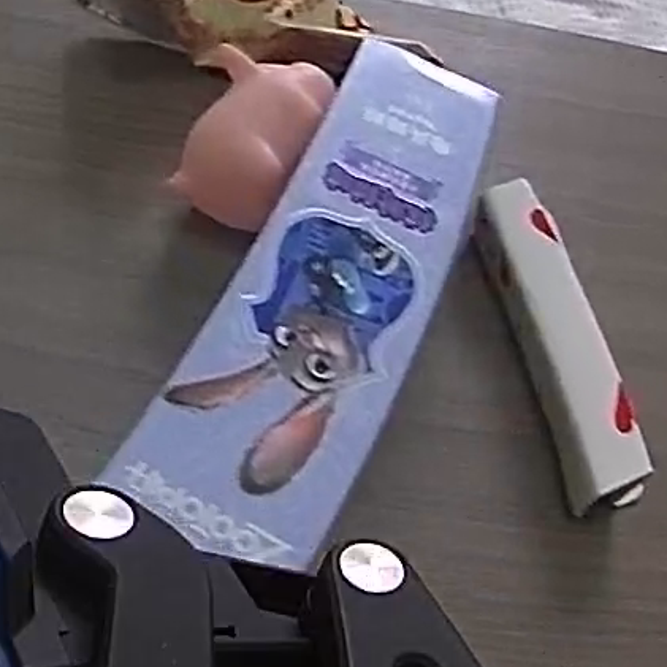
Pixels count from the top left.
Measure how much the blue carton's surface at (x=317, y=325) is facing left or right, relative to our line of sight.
Right by 18°
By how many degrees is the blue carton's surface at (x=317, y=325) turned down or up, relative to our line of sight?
Up by 35°
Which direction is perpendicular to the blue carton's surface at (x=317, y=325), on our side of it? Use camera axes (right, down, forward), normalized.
[0.27, -0.54, -0.80]
